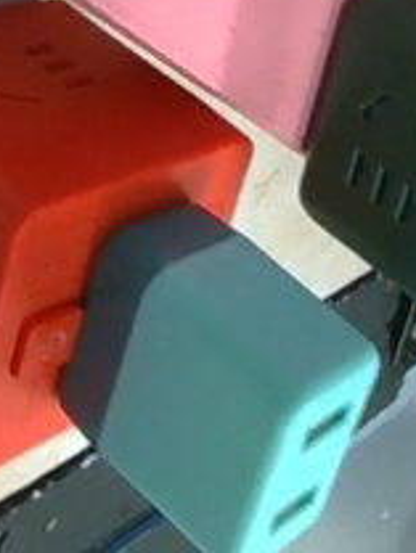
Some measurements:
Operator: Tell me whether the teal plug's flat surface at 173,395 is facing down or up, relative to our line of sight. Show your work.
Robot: Normal (right, down, forward): (-0.61, 0.29, -0.74)
Result: down
